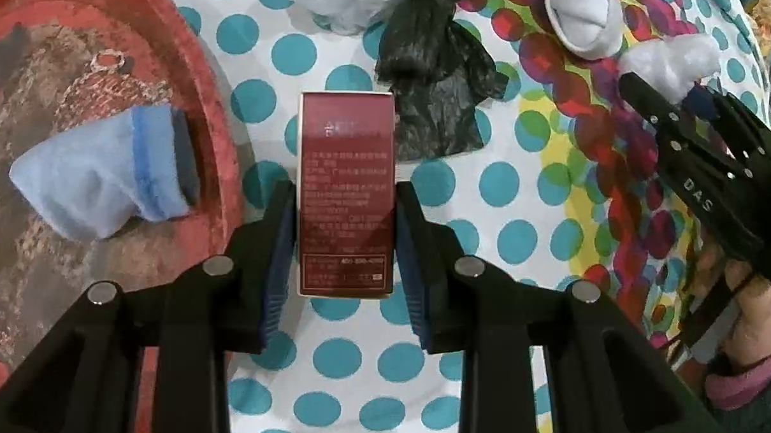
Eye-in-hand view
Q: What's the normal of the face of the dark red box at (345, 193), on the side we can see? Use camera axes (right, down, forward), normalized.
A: [0.18, 0.10, -0.98]
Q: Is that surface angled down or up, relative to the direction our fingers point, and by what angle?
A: up by 29 degrees
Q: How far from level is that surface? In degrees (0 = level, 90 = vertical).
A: 4 degrees
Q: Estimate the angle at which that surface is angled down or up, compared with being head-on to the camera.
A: down by 2 degrees
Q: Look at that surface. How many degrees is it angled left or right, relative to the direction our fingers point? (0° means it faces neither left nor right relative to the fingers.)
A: right by 4 degrees
